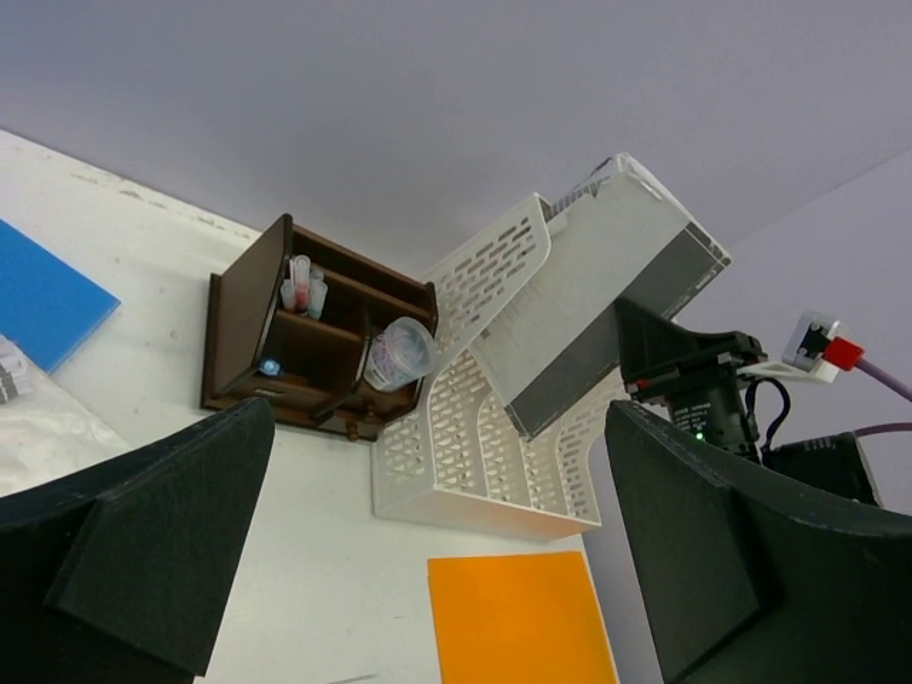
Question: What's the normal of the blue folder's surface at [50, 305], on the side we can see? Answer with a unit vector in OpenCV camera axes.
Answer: x=0.66, y=-0.44, z=-0.60

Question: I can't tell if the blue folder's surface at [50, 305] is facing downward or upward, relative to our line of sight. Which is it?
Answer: up

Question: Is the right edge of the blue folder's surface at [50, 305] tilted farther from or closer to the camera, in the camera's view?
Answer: farther

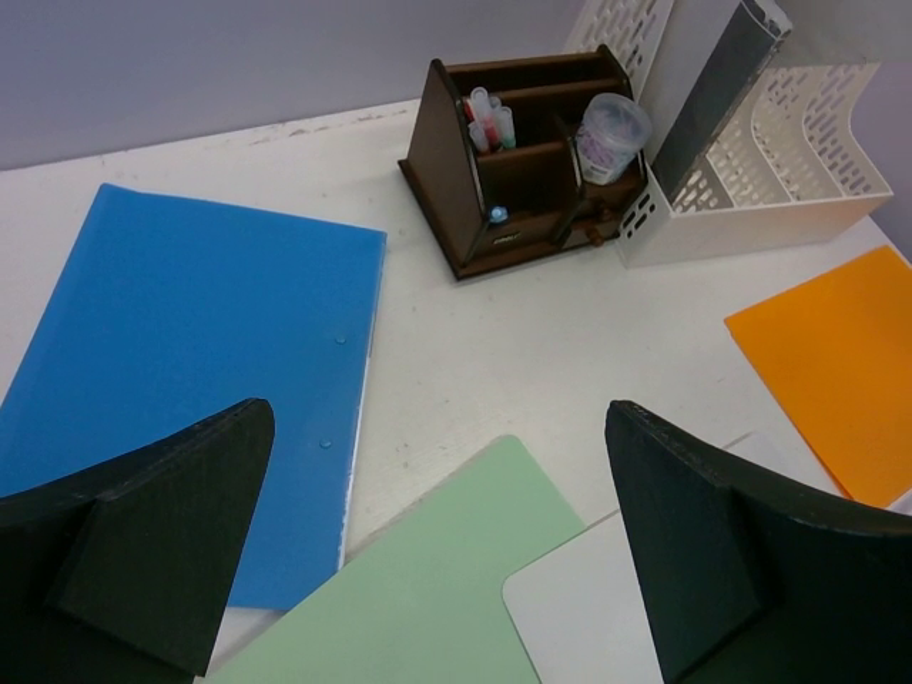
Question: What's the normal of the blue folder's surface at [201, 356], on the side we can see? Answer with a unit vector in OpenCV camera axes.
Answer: x=0.21, y=-0.43, z=-0.87

